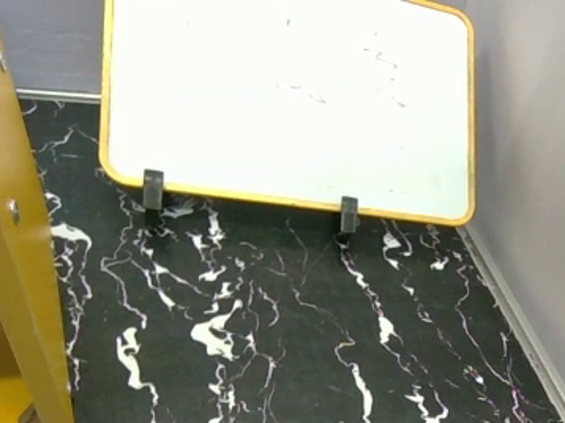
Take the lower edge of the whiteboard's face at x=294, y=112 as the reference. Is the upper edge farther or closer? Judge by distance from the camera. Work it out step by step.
Normal (right, down, forward): (0.09, -0.31, -0.95)
Result: Farther

